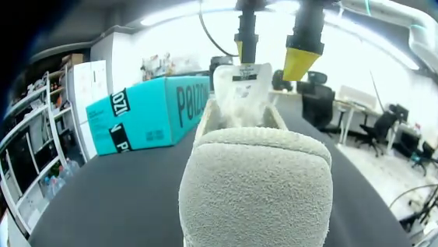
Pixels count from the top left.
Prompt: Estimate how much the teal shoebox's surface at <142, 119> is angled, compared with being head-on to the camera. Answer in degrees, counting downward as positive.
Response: 19

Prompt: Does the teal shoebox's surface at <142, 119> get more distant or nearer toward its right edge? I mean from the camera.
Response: nearer

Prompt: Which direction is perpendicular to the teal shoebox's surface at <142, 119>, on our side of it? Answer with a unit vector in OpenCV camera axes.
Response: x=-0.12, y=0.28, z=-0.95

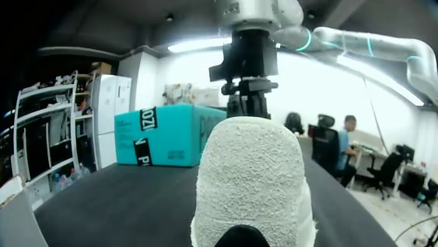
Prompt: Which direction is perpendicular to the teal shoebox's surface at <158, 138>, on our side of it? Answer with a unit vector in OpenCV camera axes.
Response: x=-0.23, y=0.02, z=-0.97

